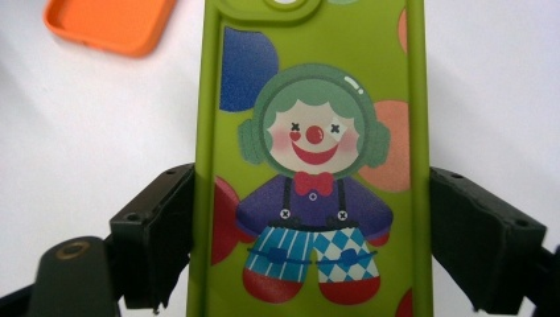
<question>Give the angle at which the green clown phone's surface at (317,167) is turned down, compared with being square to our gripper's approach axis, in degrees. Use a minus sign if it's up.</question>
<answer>-23</answer>
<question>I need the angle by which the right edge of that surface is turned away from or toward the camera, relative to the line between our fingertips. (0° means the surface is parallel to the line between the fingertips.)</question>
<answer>Toward the camera by 3 degrees.</answer>
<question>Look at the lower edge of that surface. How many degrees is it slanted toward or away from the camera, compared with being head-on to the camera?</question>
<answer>Toward the camera by 4 degrees.</answer>
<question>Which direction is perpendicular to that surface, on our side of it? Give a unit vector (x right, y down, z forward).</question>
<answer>(-0.04, -0.10, -0.99)</answer>
